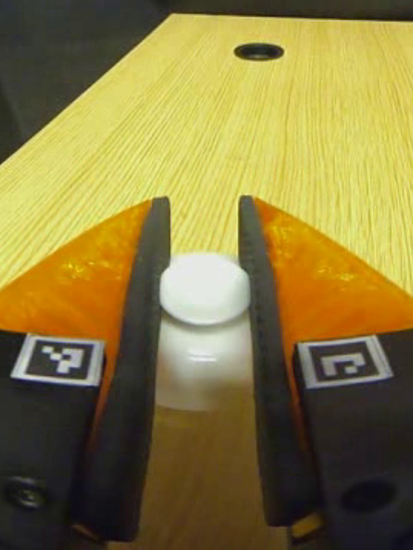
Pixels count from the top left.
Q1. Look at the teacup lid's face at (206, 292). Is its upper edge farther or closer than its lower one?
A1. Farther

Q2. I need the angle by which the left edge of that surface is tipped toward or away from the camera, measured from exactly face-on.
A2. Toward by 1°

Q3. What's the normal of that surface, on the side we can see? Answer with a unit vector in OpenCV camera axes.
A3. [0.02, -0.60, -0.80]

